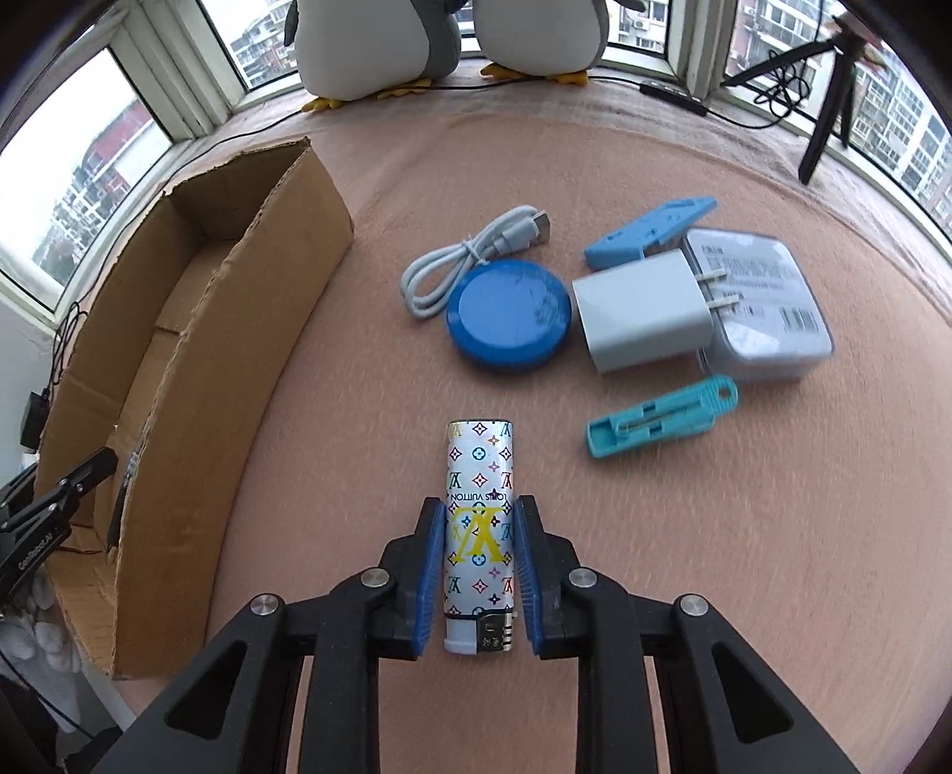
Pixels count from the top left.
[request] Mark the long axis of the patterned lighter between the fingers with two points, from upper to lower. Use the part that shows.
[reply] (x=485, y=419) and (x=474, y=654)
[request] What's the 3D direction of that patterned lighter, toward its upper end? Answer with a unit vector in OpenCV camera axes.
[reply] (0.05, -0.91, 0.41)
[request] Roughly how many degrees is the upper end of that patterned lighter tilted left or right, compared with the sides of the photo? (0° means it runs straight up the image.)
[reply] 3° right
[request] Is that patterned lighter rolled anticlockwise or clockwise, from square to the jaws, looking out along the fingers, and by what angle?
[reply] 3° clockwise
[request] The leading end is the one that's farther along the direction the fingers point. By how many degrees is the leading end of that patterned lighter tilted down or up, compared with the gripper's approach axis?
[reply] 55° up
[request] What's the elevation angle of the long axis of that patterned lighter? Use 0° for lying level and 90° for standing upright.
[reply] 2°
